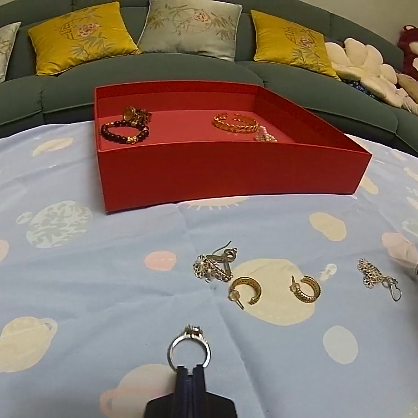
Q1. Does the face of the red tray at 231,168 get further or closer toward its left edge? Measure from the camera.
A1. closer

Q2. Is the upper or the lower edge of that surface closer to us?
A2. the upper edge

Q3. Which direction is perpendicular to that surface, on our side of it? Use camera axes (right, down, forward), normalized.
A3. (0.33, 0.61, -0.72)

